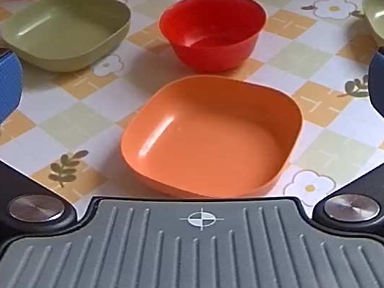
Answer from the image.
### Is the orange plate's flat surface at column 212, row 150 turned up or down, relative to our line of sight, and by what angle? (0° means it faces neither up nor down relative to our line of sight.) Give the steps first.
Normal (right, down, forward): x=-0.07, y=-0.67, z=-0.74
Result: Up by 41 degrees

